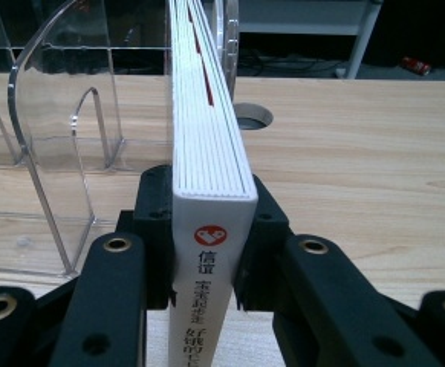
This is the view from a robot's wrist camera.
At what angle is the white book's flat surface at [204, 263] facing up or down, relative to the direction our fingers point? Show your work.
Normal (right, down, forward): x=0.12, y=0.57, z=-0.81
Fingers: x=-0.15, y=-0.31, z=0.94
Result: down by 17°
